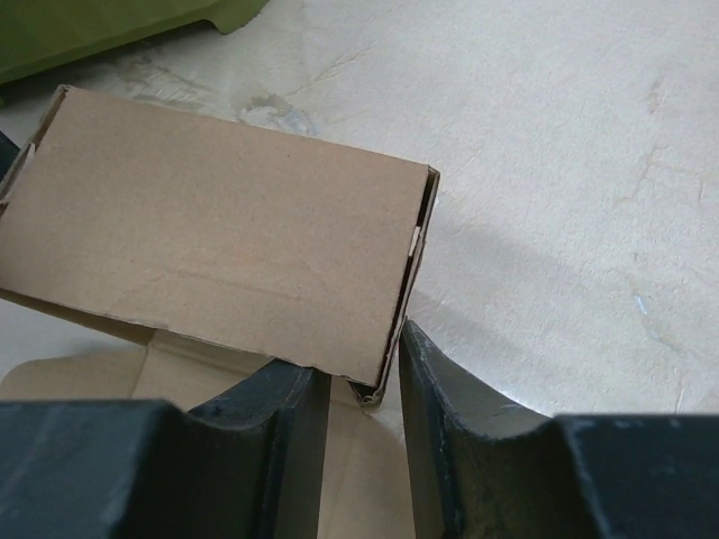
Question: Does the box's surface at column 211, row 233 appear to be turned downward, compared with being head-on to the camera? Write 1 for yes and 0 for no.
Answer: 0

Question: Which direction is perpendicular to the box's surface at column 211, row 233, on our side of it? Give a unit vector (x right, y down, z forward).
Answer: x=-0.04, y=-0.30, z=-0.95

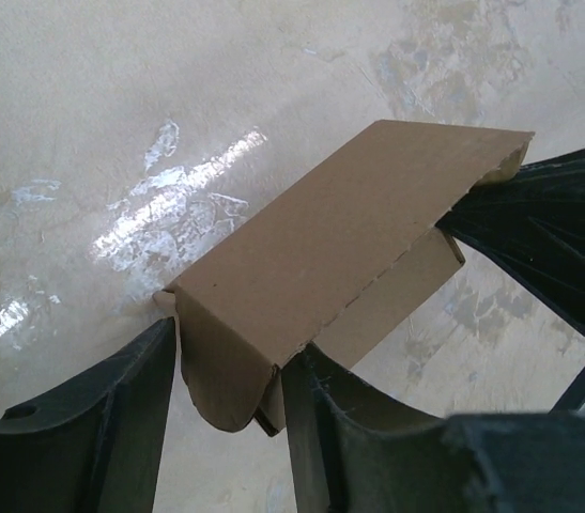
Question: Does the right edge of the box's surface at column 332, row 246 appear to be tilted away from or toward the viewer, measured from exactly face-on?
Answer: Toward.

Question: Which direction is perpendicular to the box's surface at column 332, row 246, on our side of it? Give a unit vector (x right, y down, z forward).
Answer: x=-0.25, y=-0.70, z=-0.67

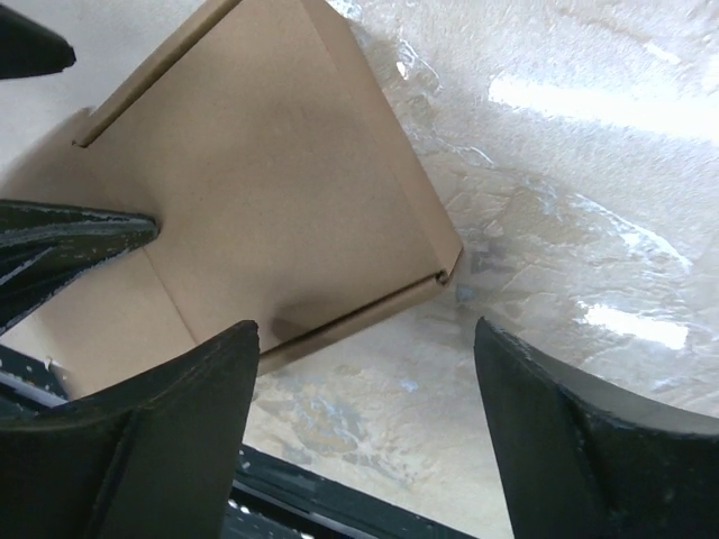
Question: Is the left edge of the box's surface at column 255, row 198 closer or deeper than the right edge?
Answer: Deeper.

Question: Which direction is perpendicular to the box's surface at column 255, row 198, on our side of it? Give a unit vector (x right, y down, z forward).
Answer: x=-0.33, y=0.23, z=-0.92

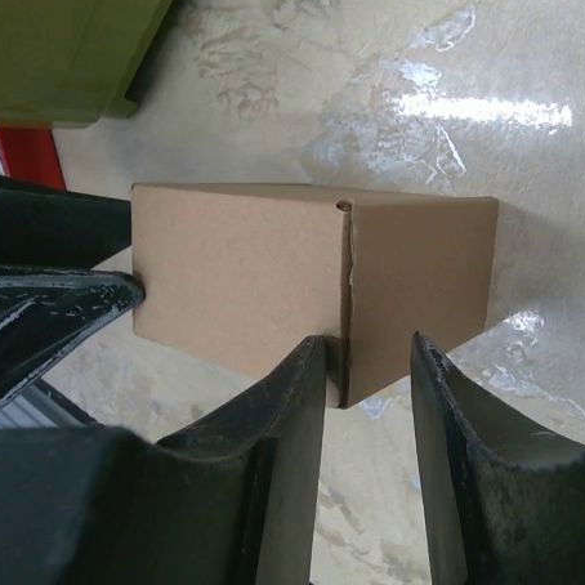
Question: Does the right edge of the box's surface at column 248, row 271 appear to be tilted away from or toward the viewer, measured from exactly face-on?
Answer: Toward.

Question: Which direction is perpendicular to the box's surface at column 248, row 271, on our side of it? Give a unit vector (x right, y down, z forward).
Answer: x=-0.69, y=0.14, z=-0.71

